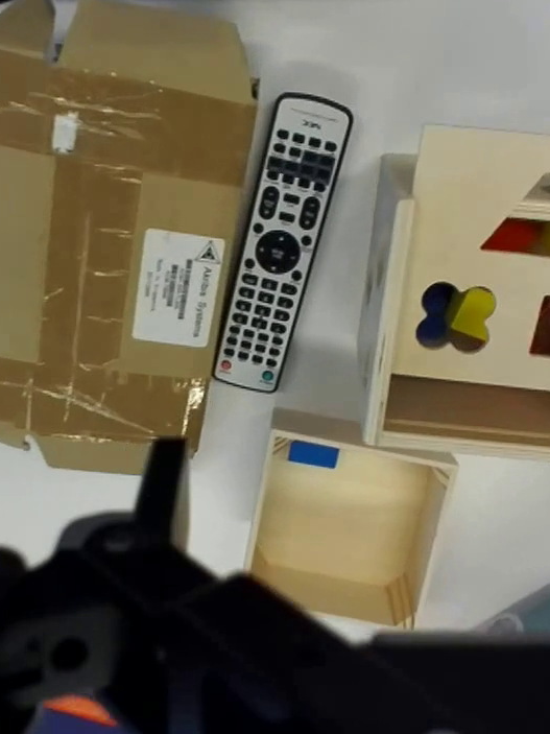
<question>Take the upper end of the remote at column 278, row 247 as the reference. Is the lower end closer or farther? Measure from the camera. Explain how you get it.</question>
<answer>Ends: lower column 241, row 387; upper column 317, row 97
Axis, upper to lower (right, down, forward): (-0.25, 0.88, 0.40)
Result: farther</answer>
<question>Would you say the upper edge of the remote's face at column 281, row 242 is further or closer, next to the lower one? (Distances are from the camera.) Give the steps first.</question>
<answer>Normal (right, down, forward): (-0.02, 0.40, -0.92)
Result: closer</answer>
